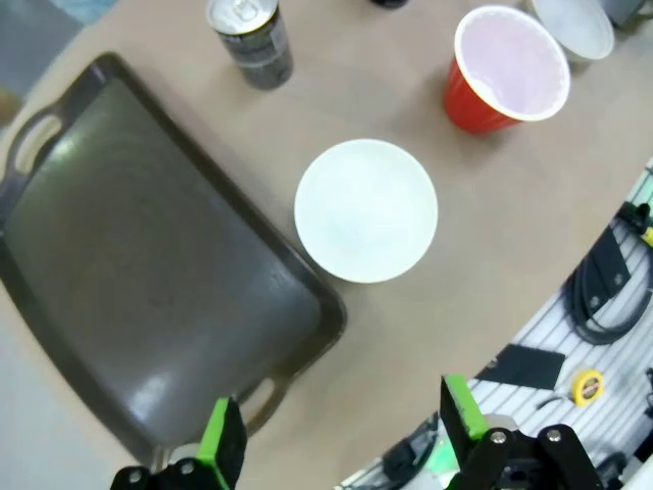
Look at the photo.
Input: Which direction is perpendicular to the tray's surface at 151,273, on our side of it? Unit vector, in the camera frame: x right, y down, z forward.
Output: x=0.00, y=0.01, z=-1.00
